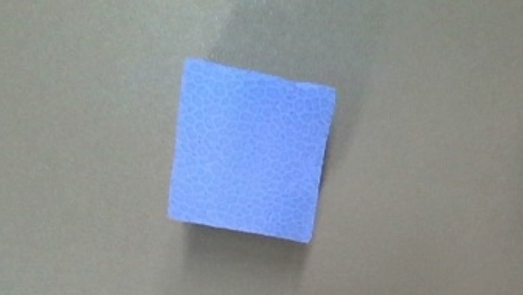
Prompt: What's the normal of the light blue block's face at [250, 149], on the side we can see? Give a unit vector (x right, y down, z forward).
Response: [0.02, 0.01, -1.00]

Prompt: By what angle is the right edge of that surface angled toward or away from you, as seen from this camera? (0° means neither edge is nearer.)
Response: 0°

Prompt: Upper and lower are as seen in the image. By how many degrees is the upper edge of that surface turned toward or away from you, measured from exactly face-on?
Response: 1° toward

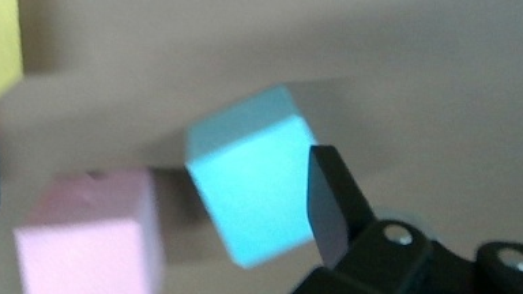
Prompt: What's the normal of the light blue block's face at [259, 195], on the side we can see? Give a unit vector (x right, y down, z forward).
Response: [0.10, 0.37, -0.92]

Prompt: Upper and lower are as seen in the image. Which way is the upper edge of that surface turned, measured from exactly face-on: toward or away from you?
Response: toward

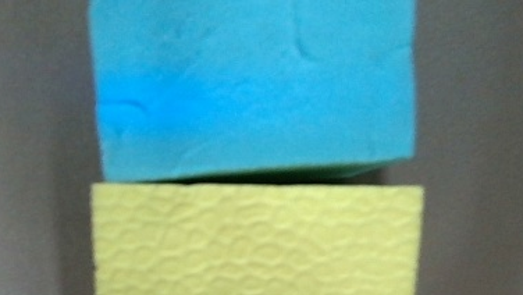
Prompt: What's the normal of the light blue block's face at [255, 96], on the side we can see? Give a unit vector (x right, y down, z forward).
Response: [0.09, -0.13, -0.99]

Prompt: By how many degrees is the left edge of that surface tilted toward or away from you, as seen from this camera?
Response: 5° toward

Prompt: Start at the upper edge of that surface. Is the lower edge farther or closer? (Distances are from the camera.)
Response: closer

